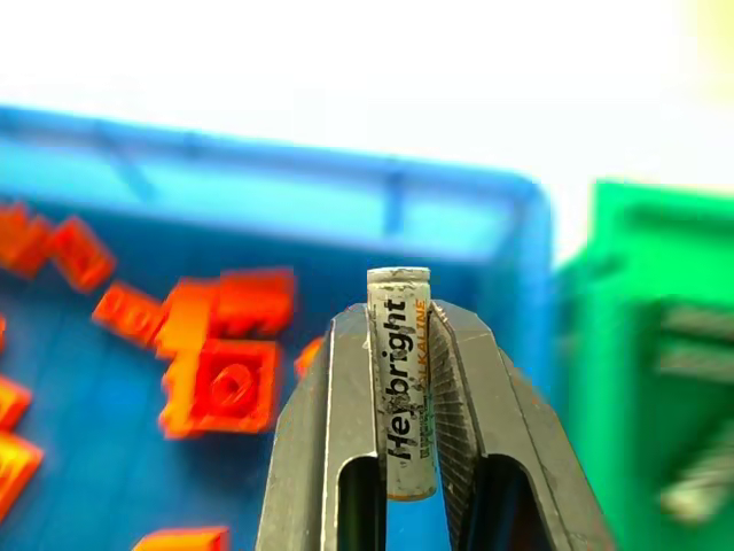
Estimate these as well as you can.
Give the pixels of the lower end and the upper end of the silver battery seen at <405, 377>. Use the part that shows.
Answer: <415, 500> and <396, 267>
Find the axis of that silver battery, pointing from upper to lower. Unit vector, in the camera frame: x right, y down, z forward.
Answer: (0.08, 0.99, -0.07)
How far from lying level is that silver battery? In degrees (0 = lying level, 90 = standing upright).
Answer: 15 degrees
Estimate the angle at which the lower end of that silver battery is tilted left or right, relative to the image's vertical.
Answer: 5 degrees right
